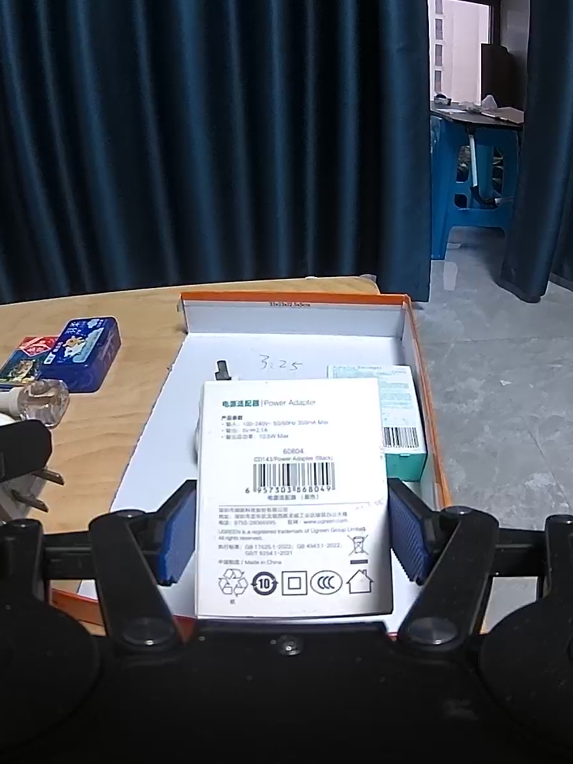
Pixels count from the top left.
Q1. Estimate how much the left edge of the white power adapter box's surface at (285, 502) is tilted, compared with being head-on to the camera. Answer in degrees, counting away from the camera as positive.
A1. 2

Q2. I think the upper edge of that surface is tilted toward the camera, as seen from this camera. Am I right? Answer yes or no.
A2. no

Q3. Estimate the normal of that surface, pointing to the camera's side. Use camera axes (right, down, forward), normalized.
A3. [-0.03, -0.44, -0.90]

